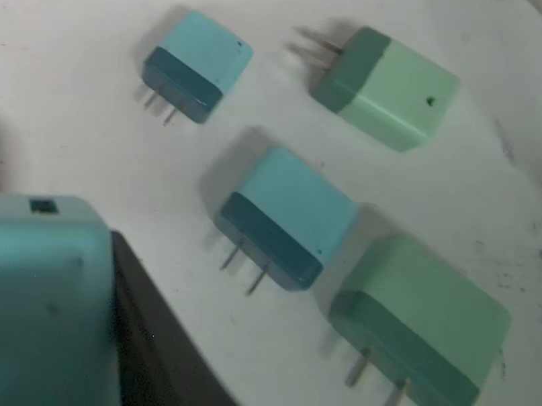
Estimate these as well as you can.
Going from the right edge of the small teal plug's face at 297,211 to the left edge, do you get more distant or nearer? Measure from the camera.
nearer
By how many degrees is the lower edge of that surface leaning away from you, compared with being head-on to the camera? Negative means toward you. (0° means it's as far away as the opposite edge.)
-13
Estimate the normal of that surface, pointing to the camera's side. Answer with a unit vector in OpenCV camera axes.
[0.30, -0.22, -0.93]
